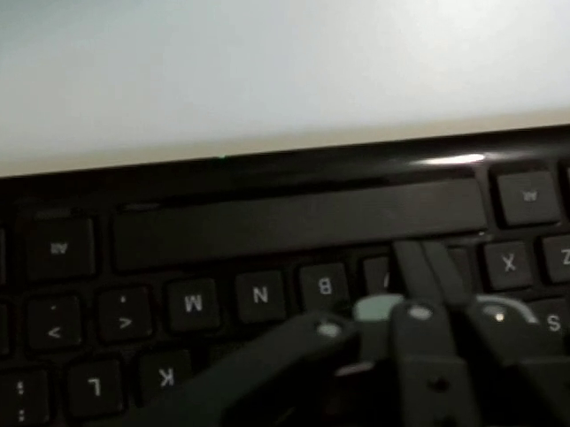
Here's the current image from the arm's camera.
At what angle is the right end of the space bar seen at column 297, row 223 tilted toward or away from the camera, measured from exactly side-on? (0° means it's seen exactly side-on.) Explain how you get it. Ends: right column 483, row 200; left column 112, row 245
Axis, left to right (right, down, forward): x=0.99, y=-0.12, z=0.11
Result: Away from the camera by 8°.
